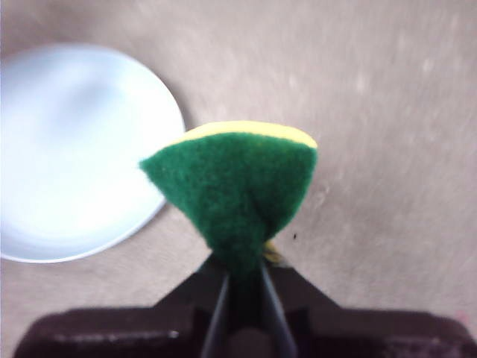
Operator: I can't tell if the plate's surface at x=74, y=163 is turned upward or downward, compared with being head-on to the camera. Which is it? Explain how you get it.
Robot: Normal (right, down, forward): [0.09, -0.33, -0.94]
Result: Up.
